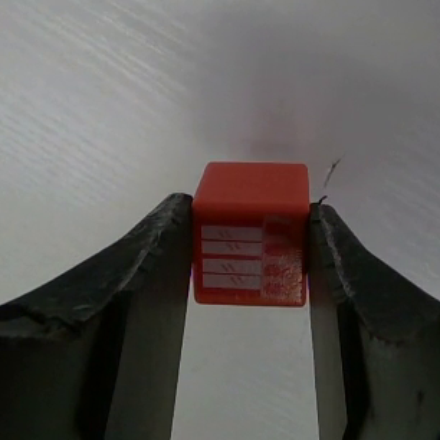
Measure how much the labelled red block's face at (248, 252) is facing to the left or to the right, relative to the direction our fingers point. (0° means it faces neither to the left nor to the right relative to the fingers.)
2 deg to the left
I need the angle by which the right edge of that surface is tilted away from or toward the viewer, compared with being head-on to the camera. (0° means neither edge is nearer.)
5 deg toward the viewer
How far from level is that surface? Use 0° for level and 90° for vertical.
1 deg
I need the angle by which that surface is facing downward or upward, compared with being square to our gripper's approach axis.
30 deg upward
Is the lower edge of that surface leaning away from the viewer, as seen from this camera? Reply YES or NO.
YES
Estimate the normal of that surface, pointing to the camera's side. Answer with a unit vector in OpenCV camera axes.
(-0.12, 0.47, -0.88)
